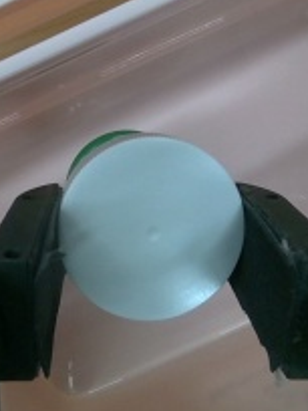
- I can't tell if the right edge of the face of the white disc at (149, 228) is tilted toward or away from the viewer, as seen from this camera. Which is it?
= away
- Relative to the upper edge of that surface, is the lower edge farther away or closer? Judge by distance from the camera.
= farther away
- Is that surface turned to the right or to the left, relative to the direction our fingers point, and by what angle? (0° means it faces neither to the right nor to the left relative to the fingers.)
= 3 degrees right
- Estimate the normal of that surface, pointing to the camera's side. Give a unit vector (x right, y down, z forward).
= (0.15, 0.16, -0.97)
